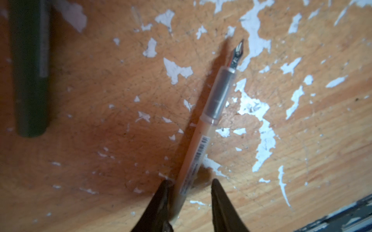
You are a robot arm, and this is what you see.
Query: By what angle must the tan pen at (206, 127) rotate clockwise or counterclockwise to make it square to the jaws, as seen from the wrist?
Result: Turn it CCW by 21 deg
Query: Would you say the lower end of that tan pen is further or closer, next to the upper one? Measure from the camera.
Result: Further
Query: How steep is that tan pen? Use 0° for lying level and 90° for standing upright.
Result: 2 deg
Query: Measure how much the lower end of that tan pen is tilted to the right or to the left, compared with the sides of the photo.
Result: Left by 22 deg
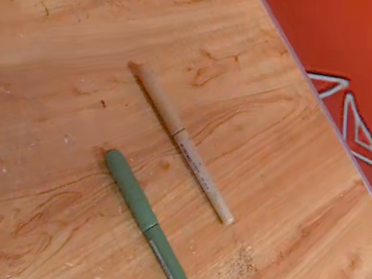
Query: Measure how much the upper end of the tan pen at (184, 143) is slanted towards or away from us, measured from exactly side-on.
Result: Away by 6 deg
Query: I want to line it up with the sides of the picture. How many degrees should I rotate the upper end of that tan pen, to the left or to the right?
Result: Turn it right by 30 deg
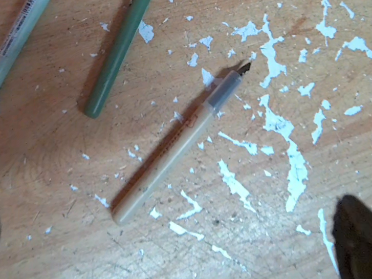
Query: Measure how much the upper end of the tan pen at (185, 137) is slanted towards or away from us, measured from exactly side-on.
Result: Away by 7 deg
